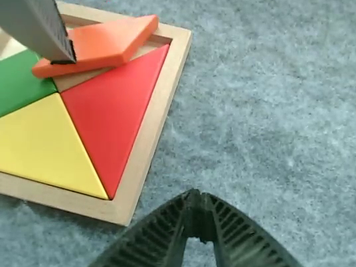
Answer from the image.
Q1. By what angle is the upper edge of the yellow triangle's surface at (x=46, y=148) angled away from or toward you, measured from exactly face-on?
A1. 21° away from me.

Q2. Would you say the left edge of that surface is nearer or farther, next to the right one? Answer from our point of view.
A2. Farther.

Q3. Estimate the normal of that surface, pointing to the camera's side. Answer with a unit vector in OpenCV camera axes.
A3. x=-0.10, y=-0.36, z=-0.93

